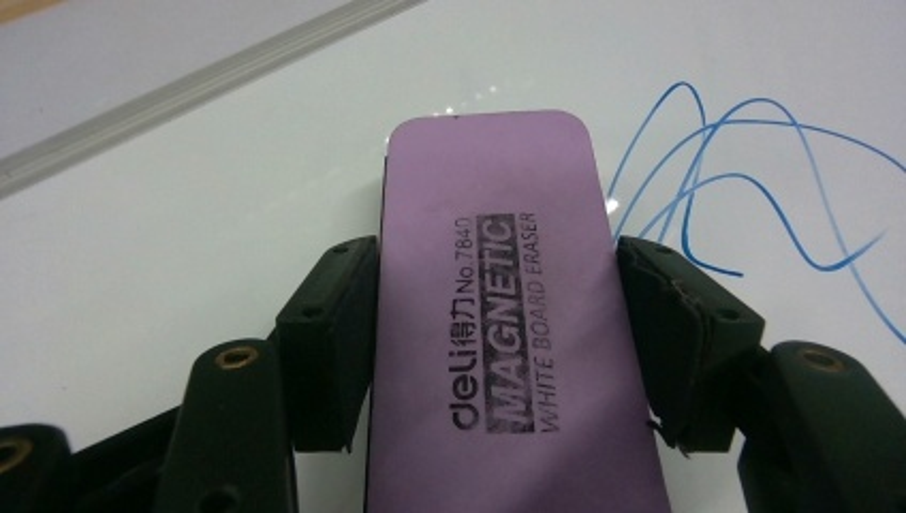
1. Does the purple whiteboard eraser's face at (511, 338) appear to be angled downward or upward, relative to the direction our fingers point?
Upward.
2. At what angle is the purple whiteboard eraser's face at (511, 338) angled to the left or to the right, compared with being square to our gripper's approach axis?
To the left by 2 degrees.
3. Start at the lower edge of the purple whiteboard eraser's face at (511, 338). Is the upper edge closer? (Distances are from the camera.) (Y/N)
N
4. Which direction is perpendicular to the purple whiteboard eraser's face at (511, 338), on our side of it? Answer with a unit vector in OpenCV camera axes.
x=-0.02, y=-0.43, z=-0.90
